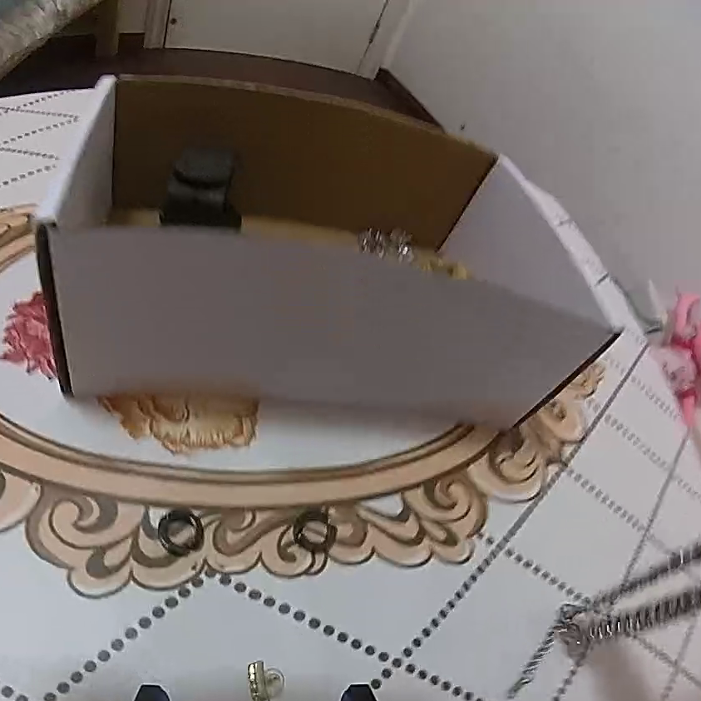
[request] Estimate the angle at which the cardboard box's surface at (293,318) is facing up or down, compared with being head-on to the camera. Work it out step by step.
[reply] Normal (right, down, forward): x=0.15, y=0.77, z=-0.62
Result: Down by 47°.
